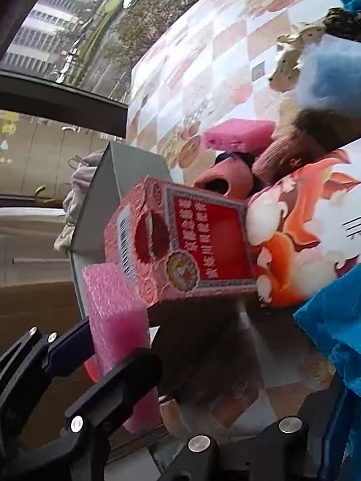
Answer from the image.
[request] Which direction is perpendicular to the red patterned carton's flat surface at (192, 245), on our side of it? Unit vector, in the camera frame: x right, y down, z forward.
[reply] (0.54, -0.40, -0.74)
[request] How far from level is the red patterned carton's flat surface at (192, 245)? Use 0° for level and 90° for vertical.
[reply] 89°
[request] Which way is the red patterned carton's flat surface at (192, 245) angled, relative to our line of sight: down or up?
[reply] up
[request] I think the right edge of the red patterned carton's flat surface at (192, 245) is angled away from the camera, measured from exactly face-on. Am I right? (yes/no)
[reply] yes
